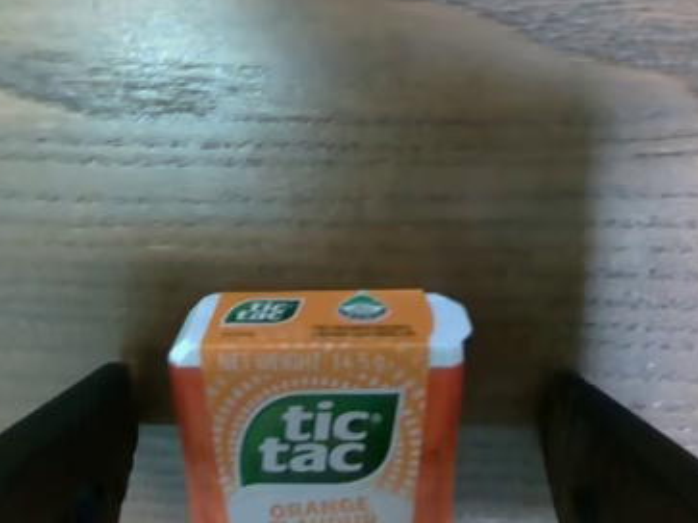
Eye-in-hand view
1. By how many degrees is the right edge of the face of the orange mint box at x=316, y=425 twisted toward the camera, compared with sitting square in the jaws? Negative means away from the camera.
-3
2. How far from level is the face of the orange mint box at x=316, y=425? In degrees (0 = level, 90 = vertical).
1 degree.
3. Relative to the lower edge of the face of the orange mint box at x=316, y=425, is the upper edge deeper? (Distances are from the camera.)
No.
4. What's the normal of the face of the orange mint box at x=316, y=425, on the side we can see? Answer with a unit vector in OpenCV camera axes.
(0.03, 0.41, -0.91)
